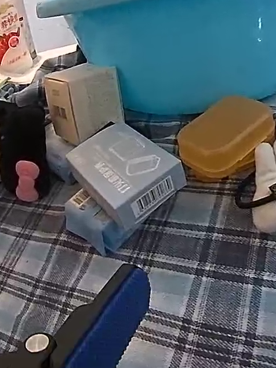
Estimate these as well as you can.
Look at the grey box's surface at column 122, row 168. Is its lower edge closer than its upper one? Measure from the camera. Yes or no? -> Yes
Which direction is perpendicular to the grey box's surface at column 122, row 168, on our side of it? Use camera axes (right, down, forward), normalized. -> (-0.25, -0.68, -0.69)
